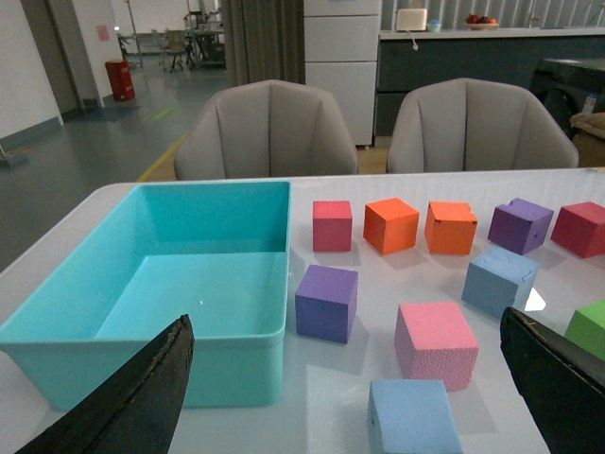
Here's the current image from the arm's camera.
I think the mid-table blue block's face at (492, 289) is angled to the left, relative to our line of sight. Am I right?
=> Yes.
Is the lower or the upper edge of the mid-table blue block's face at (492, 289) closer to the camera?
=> Upper.
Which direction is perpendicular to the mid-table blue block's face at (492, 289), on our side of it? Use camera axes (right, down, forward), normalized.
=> x=-0.77, y=0.34, z=-0.54
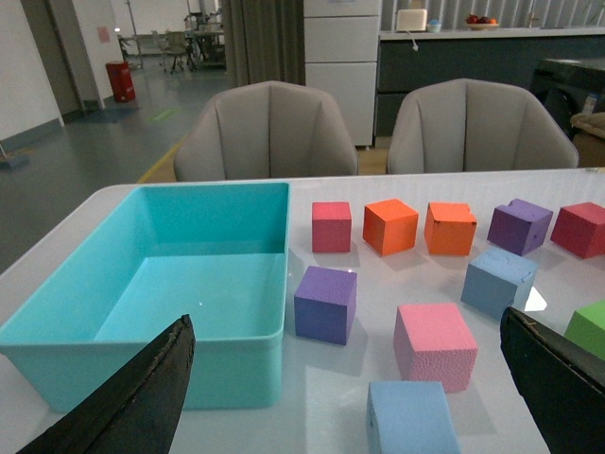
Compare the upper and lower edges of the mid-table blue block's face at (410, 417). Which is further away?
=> Upper.
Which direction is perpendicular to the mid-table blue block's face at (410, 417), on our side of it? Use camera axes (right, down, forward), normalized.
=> x=-0.04, y=-0.85, z=-0.52
